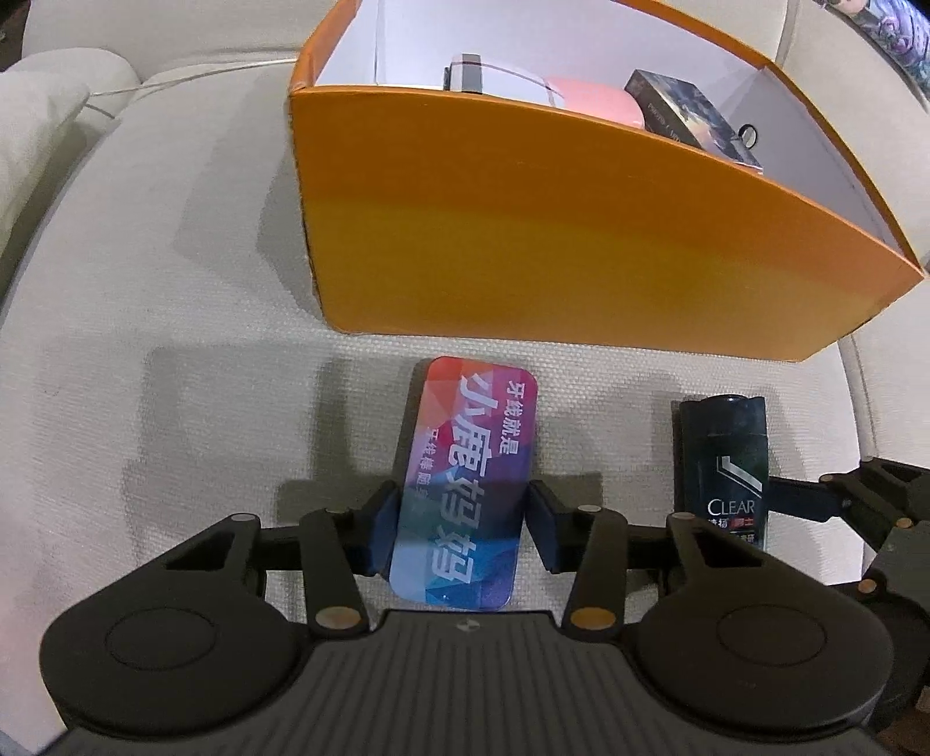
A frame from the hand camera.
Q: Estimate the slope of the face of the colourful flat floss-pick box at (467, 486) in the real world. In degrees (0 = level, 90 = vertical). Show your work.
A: Normal (right, down, forward): (0.15, -0.34, -0.93)
Up: (0.21, -0.41, -0.89)
Result: 5°
